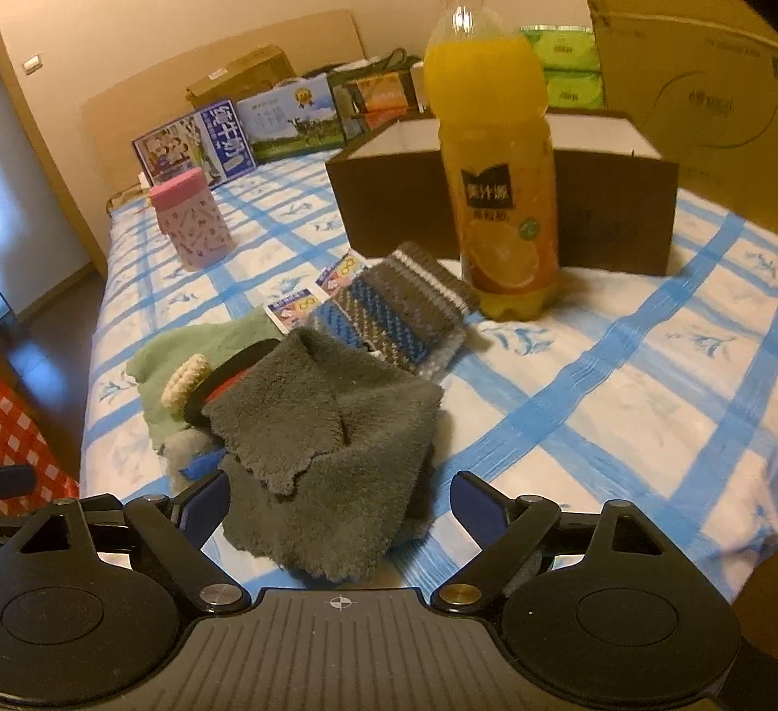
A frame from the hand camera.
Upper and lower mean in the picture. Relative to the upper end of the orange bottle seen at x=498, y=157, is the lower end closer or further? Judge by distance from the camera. further
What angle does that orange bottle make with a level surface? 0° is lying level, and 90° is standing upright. 84°
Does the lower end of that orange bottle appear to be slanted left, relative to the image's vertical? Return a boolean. false
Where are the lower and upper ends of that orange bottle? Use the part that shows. x=512, y=319 and x=464, y=1
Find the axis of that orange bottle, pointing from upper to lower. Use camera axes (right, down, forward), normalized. [0.19, 0.79, 0.58]
